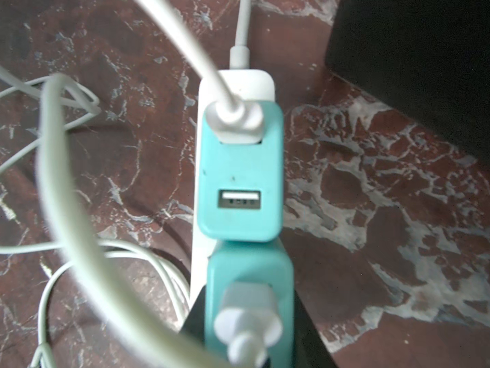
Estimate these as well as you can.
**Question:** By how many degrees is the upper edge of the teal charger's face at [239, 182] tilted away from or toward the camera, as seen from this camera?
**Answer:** 2° away from the camera

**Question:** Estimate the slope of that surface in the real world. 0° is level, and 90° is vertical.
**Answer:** 6°

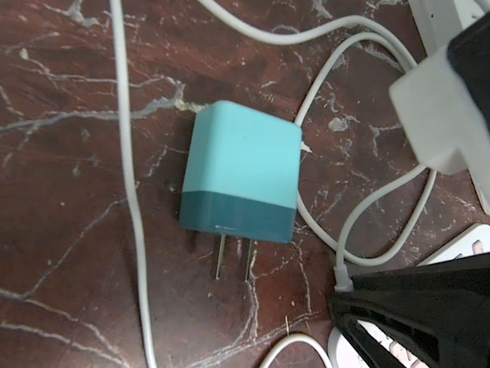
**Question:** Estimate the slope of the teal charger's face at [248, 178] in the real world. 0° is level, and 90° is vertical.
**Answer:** 3°

